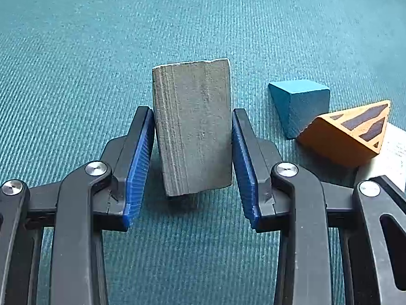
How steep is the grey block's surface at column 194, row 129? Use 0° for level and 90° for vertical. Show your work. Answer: Normal (right, down, forward): (0.20, 0.42, -0.88)
Up: (0.17, -0.32, -0.93)
Result: 44°
